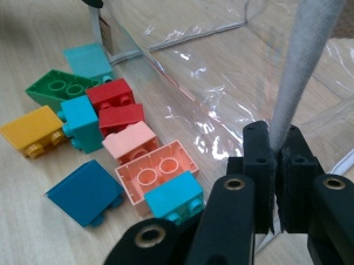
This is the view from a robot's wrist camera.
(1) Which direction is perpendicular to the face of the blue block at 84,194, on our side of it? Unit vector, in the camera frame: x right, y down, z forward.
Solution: x=0.41, y=-0.11, z=-0.91
